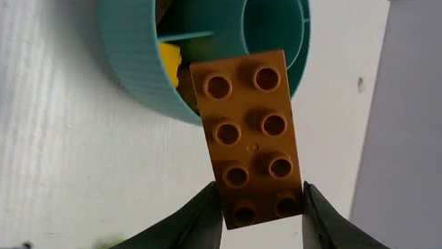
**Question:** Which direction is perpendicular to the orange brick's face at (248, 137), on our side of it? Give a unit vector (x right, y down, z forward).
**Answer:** (-0.03, 0.20, -0.98)

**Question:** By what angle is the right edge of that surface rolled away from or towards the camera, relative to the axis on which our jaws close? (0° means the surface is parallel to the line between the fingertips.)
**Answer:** 7 degrees away from the camera

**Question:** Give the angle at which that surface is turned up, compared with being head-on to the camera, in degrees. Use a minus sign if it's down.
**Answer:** -14

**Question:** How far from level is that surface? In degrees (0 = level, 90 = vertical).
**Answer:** 42 degrees

